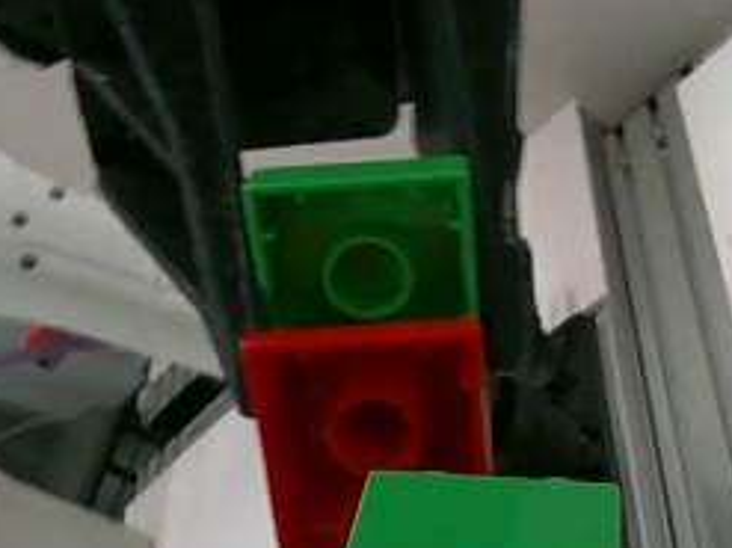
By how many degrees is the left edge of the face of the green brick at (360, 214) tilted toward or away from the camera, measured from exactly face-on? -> 5° away from the camera
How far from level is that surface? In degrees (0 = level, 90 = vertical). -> 70°
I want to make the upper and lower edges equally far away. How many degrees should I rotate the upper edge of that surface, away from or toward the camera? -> turn it 10° away from the camera
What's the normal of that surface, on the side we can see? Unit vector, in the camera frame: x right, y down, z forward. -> (-0.08, 0.23, -0.97)
